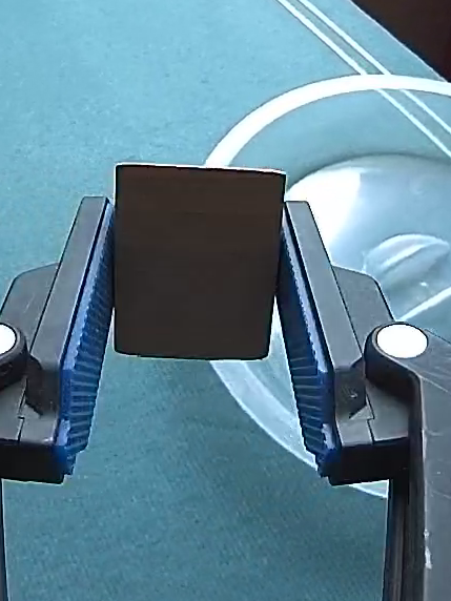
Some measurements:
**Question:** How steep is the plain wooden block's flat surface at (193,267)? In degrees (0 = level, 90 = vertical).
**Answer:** 56 degrees

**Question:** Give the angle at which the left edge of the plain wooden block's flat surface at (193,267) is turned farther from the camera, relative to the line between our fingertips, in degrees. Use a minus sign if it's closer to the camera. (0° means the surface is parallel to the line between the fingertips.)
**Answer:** 3

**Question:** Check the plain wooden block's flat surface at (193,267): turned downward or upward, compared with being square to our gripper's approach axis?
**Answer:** Up

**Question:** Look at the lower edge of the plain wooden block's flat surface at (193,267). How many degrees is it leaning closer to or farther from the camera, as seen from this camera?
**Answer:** 24 degrees farther

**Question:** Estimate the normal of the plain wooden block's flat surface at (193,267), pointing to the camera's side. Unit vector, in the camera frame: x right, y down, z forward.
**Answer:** [0.01, 0.46, -0.89]

